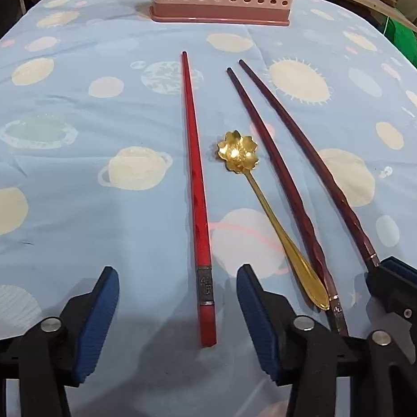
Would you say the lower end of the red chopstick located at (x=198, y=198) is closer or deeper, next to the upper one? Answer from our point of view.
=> closer
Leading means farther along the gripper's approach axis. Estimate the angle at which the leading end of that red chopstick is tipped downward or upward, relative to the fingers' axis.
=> up by 44°
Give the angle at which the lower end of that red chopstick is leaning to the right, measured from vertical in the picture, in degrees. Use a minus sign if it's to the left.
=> 5
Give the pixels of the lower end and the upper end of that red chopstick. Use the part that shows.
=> (x=208, y=346) and (x=183, y=51)
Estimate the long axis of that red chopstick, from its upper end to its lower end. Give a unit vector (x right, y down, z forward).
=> (0.09, 0.88, -0.46)
